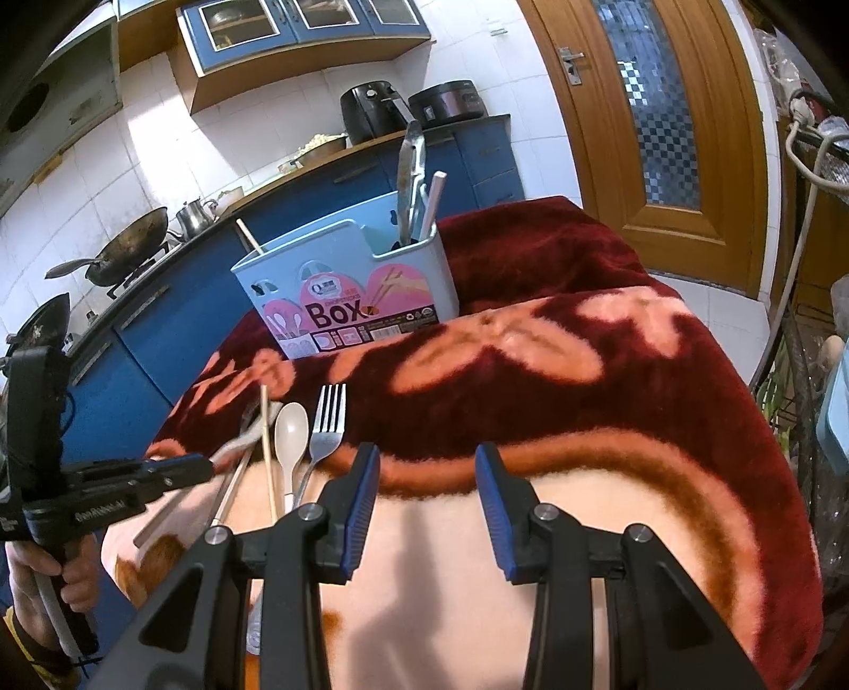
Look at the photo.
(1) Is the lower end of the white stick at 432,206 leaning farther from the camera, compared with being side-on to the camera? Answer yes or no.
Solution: yes
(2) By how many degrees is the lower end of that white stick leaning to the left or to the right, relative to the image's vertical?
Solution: to the left by 15°
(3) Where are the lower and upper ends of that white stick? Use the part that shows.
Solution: 422,242 and 441,171
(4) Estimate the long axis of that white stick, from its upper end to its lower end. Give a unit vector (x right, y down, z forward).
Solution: [-0.18, 0.45, 0.88]
